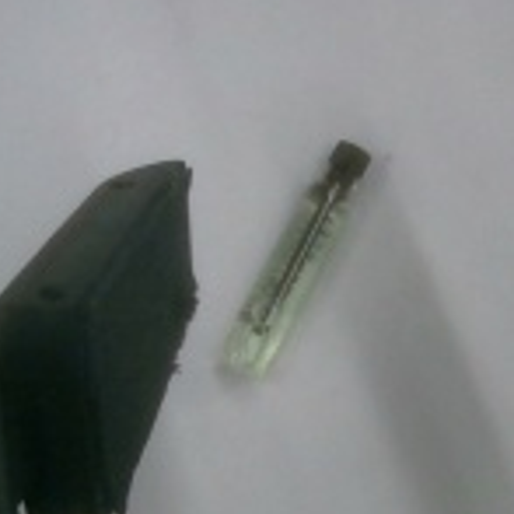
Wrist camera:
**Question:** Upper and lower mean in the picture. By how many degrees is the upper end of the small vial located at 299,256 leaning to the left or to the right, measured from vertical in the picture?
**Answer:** 27 degrees to the right

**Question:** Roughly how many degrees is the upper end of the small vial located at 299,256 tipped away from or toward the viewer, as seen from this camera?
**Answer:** 3 degrees away from the viewer

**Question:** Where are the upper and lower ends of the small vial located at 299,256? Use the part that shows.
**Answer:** 356,145 and 239,372

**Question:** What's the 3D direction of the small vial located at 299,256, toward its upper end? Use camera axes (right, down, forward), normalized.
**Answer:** [0.46, -0.89, 0.03]

